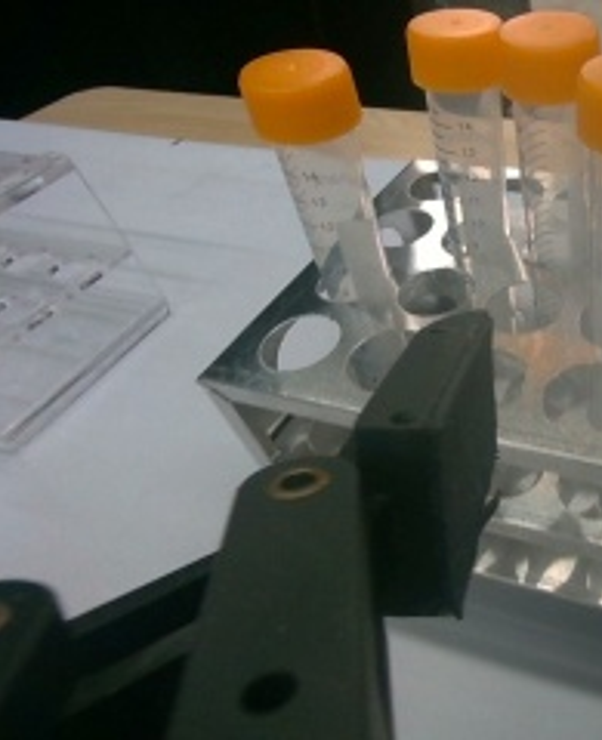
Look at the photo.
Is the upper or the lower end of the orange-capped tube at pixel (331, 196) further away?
lower
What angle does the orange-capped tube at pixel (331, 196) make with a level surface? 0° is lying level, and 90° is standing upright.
83 degrees
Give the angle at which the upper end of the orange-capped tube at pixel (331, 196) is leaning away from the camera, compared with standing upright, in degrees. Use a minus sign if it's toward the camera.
-6
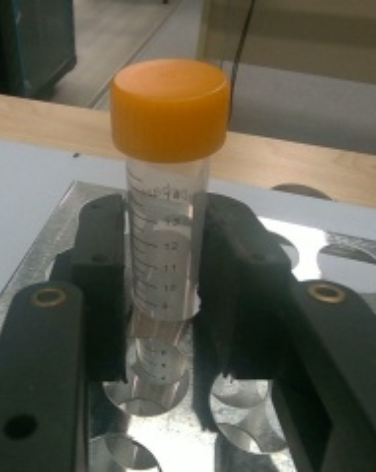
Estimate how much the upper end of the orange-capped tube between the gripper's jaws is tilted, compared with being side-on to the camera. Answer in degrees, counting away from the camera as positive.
-40
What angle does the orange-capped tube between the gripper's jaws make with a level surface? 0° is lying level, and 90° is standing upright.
87 degrees
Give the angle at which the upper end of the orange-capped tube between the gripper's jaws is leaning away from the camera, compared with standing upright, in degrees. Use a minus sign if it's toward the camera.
1
